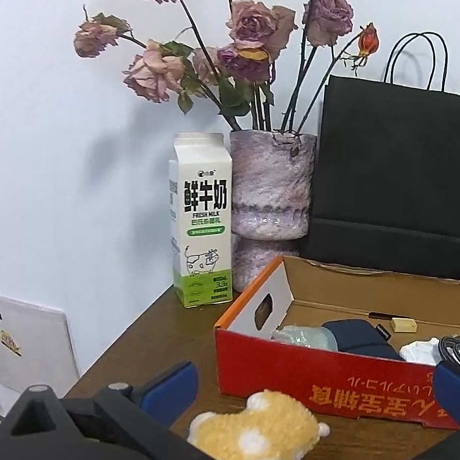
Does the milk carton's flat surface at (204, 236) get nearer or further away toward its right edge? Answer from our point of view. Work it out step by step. Normal (right, down, forward): x=0.32, y=0.22, z=-0.92
Result: Further away
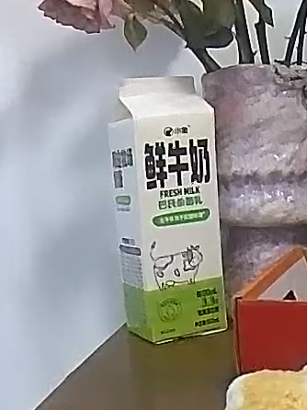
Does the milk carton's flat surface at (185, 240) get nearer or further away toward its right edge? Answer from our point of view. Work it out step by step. Normal (right, down, forward): x=0.33, y=0.02, z=-0.94
Result: Further away
